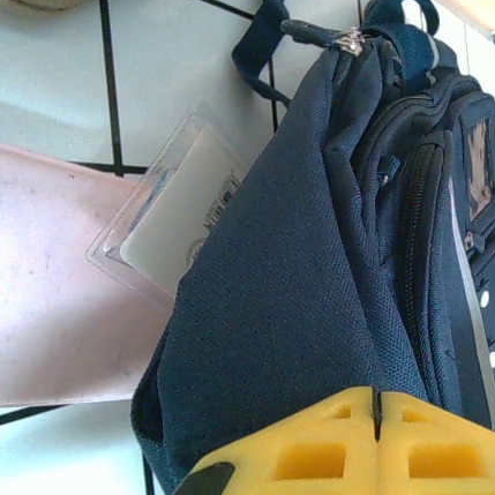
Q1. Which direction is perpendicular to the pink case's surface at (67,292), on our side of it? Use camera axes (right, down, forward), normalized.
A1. x=0.59, y=-0.05, z=-0.81

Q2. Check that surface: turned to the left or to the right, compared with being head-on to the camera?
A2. to the right

